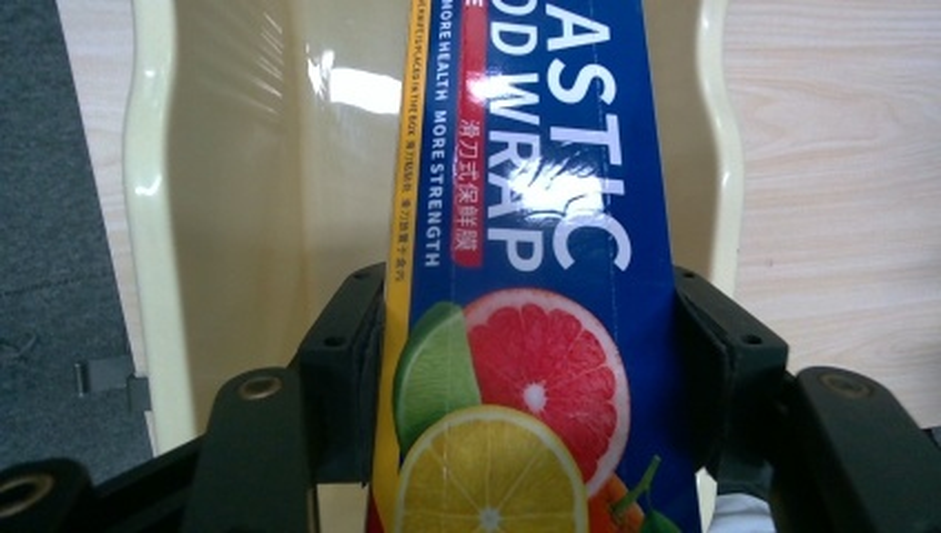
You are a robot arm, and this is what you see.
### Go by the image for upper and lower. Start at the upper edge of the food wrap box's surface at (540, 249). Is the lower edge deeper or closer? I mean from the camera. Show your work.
Normal (right, down, forward): x=0.09, y=-0.31, z=-0.95
Result: closer

